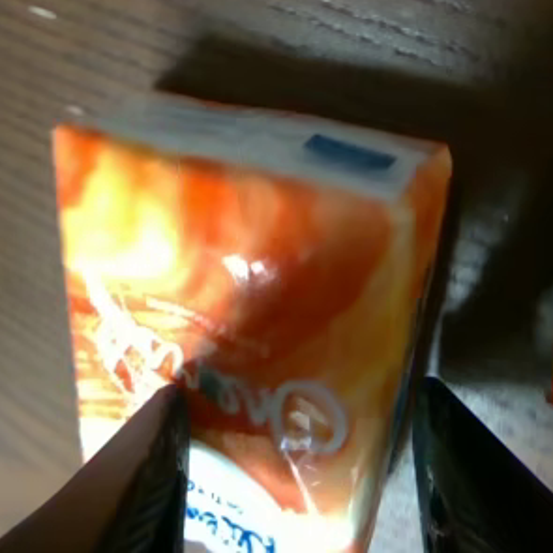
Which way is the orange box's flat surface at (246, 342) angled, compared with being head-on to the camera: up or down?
Down.
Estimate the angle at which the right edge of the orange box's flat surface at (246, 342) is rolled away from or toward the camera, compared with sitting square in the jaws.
21 deg toward the camera.
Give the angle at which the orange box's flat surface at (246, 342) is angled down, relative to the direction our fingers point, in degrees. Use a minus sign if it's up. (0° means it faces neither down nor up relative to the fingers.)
-2
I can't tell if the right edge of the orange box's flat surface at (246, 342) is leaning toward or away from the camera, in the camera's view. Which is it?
Toward the camera.
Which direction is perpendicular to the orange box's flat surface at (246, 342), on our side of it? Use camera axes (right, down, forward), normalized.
(-0.39, 0.44, -0.81)
